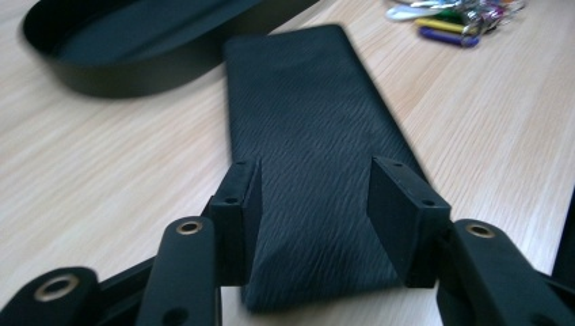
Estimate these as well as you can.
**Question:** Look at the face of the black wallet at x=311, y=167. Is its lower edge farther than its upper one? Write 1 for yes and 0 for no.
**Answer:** 0

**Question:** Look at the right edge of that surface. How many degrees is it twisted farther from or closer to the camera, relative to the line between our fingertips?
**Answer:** Closer to the camera by 1°.

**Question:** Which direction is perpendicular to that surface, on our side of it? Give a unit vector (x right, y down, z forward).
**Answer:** x=-0.01, y=-0.54, z=-0.84

